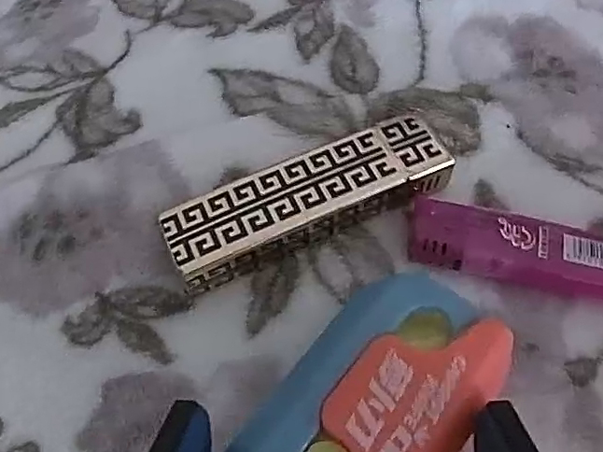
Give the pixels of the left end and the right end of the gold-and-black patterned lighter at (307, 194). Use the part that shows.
(171, 259) and (444, 133)
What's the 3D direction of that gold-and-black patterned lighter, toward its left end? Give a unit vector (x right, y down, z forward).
x=-0.89, y=0.42, z=-0.17
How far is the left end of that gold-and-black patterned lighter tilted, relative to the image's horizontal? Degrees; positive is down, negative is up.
25
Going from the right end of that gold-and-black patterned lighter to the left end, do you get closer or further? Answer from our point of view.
Closer.
